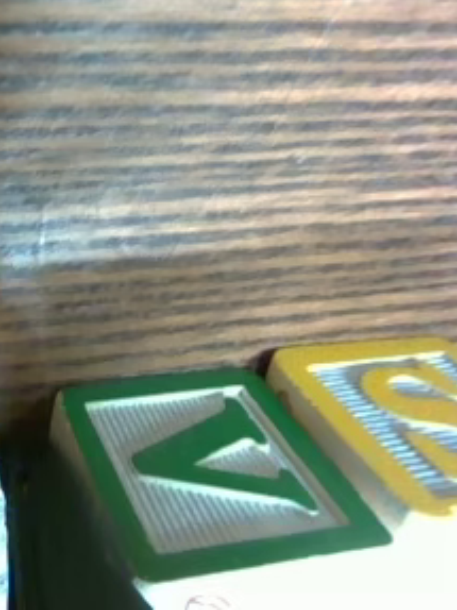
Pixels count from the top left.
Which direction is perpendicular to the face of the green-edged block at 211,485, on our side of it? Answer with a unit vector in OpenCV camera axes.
x=0.27, y=-0.75, z=-0.61
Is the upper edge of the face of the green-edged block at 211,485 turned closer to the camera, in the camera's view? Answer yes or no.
No
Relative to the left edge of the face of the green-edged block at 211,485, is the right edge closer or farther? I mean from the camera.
Farther
